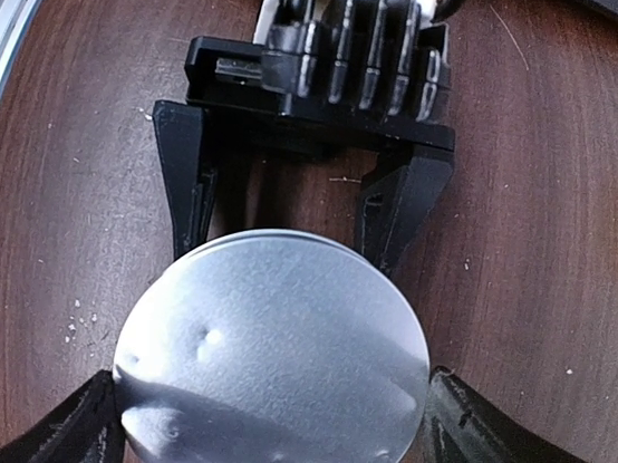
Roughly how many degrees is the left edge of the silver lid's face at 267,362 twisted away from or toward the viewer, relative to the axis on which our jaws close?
Toward the viewer by 2 degrees
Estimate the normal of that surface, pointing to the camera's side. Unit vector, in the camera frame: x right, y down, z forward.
[0.12, -0.12, -0.99]
